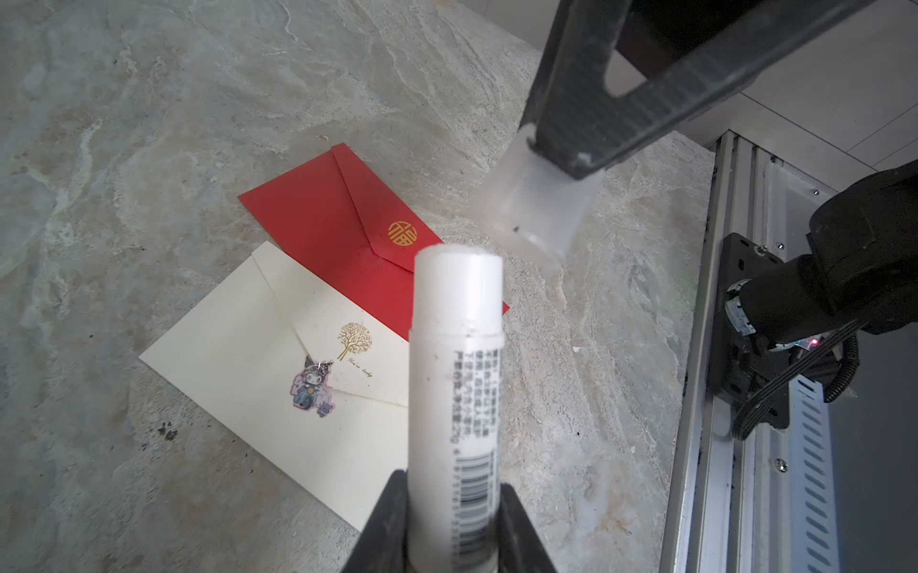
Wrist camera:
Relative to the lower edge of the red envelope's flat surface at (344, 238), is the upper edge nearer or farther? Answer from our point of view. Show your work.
Normal (right, down, forward): x=0.23, y=-0.47, z=-0.85
Result: Farther
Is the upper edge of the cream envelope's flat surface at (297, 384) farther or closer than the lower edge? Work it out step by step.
Normal (right, down, forward): x=0.24, y=-0.44, z=-0.86
Result: Farther
